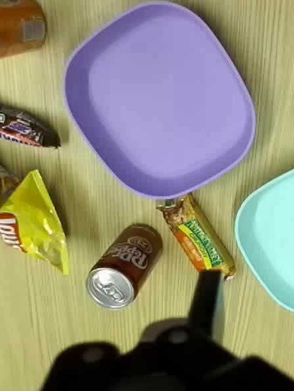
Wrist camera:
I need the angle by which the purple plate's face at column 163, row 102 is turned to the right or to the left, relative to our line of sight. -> 18 degrees to the left
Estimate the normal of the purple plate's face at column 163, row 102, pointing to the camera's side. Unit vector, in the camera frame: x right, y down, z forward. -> [-0.33, 0.38, -0.86]
